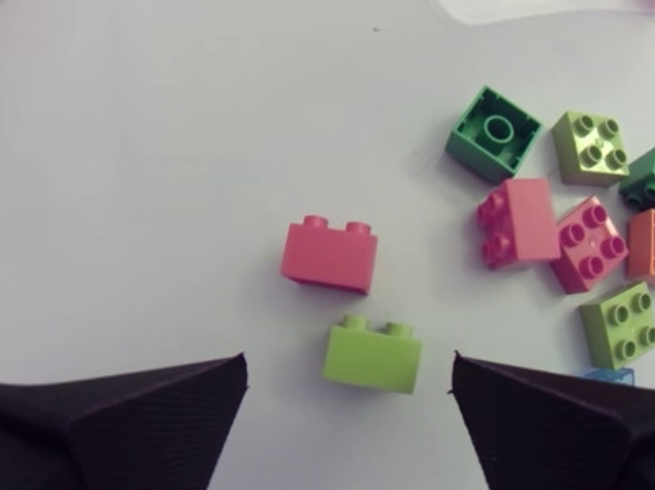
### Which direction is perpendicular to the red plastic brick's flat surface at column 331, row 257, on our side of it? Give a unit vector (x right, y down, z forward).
(-0.11, -0.20, -0.97)

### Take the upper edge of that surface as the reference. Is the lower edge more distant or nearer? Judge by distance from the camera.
nearer

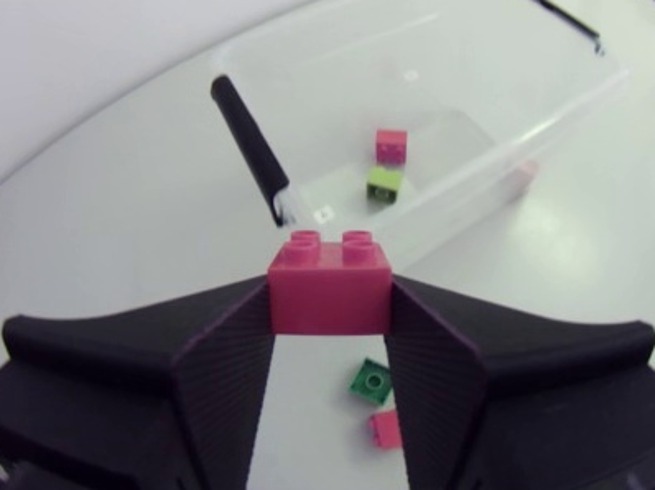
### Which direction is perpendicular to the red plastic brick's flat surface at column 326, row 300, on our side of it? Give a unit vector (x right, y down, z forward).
(0.01, 0.24, -0.97)

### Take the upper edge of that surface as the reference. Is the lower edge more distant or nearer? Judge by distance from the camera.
more distant

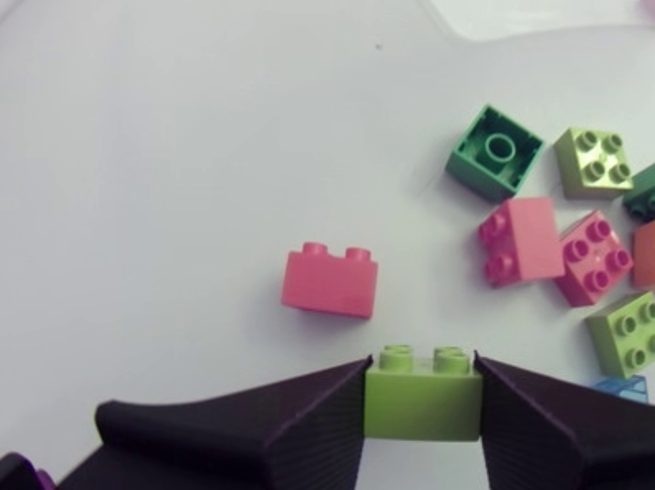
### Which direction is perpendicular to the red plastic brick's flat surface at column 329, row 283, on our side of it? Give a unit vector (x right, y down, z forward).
(-0.12, -0.24, -0.96)

